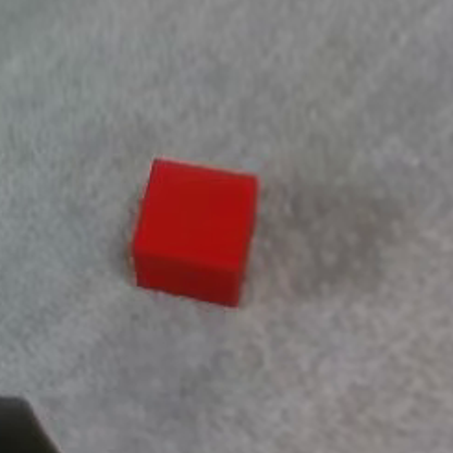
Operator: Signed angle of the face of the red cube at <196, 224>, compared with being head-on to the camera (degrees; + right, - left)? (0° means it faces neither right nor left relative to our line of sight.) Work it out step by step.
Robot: Normal (right, down, forward): (-0.07, -0.32, -0.94)
Result: -6
